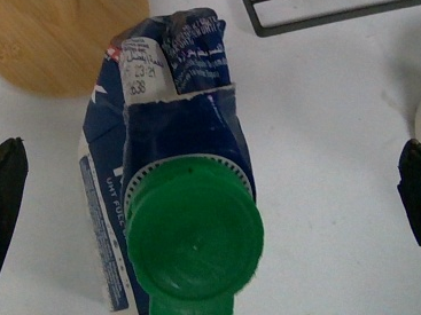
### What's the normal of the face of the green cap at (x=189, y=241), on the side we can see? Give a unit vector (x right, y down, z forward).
(0.11, 0.25, -0.96)

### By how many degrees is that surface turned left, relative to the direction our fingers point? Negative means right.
0

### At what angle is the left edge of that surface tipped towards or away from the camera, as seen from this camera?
4 degrees towards.

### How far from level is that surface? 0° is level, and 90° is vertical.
27 degrees.

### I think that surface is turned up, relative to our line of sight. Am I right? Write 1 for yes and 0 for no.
0

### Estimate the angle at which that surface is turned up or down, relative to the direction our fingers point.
29 degrees up.

